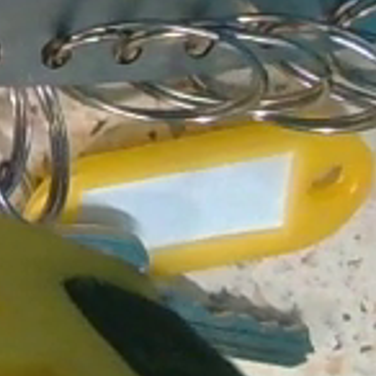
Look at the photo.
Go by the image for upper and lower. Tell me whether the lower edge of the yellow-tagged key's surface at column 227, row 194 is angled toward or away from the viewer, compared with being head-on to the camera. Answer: Away.
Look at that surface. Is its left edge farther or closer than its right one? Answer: Closer.
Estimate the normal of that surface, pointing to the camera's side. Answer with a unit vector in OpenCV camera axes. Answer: (0.52, 0.51, -0.68)
